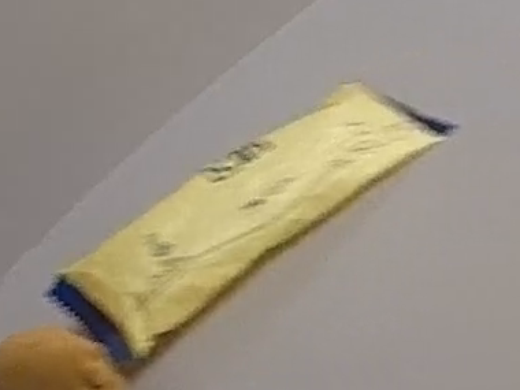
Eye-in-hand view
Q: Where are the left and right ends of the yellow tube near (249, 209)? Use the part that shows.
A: (77, 336) and (431, 93)
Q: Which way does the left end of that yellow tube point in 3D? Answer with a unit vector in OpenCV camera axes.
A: [-0.75, 0.48, -0.45]
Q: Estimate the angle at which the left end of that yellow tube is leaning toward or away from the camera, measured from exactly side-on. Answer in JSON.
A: {"direction": "toward", "degrees": 28}
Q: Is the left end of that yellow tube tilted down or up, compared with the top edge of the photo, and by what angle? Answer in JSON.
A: {"direction": "down", "degrees": 35}
